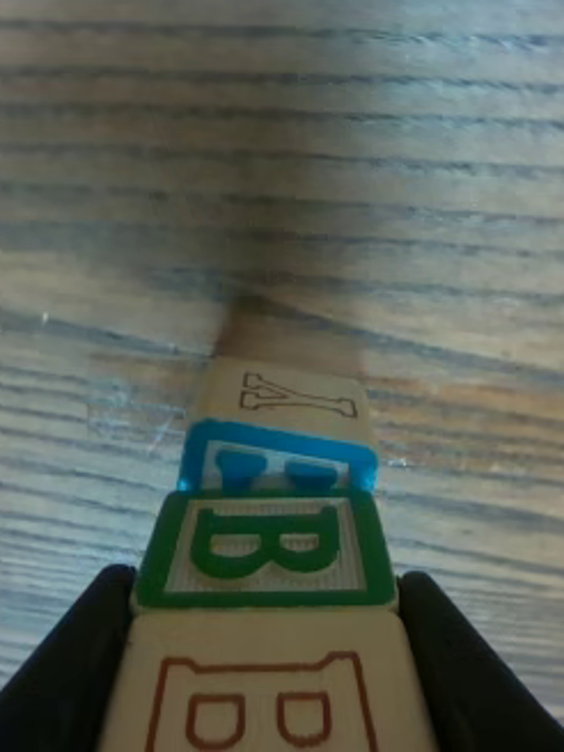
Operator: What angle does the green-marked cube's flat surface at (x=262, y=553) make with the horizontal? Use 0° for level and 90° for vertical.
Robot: 84°
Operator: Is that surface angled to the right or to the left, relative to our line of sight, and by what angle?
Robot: 1° right
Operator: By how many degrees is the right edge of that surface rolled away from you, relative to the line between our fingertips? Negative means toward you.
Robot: 1
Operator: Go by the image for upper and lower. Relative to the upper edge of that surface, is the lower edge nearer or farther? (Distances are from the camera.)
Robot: Nearer
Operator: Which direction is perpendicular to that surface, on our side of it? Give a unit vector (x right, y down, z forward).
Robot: x=0.02, y=-0.90, z=-0.43
